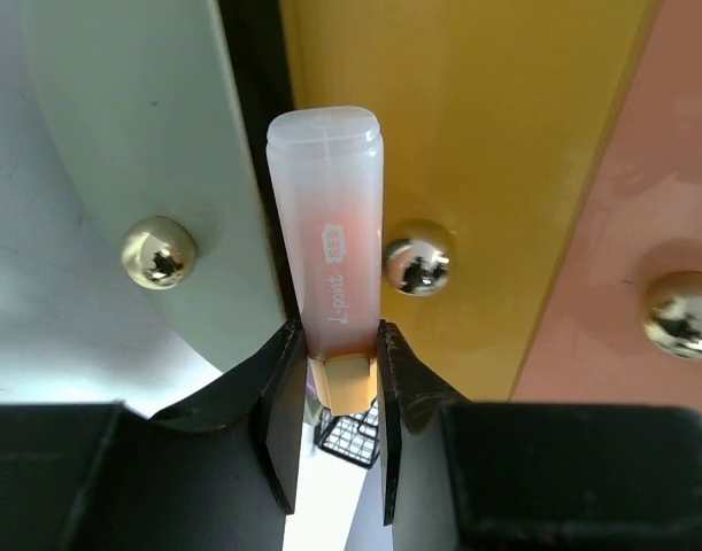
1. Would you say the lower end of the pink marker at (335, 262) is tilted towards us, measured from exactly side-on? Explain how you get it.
Ends: lower (351, 413); upper (319, 108)
Axis, upper to lower (right, down, forward): x=0.06, y=0.73, z=0.68
Result: No
